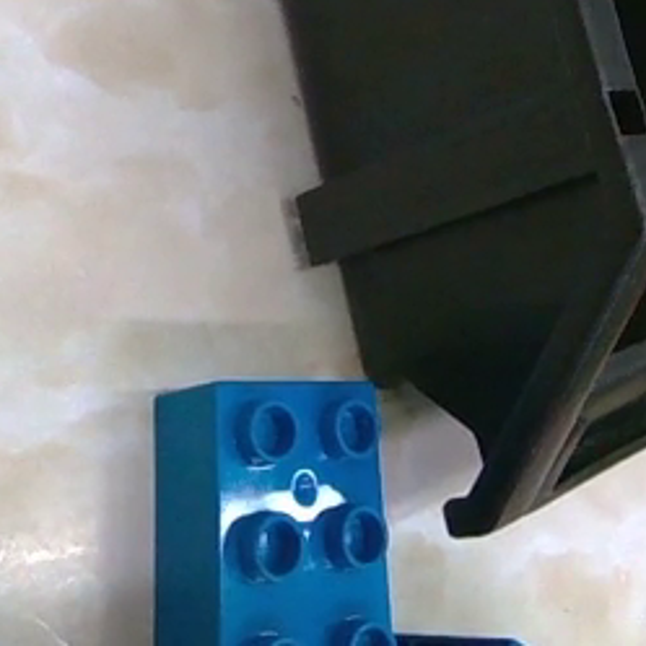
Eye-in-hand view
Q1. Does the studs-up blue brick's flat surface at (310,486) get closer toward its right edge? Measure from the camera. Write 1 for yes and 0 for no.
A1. 0

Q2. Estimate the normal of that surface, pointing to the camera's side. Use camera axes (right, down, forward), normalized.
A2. x=0.59, y=-0.13, z=-0.80

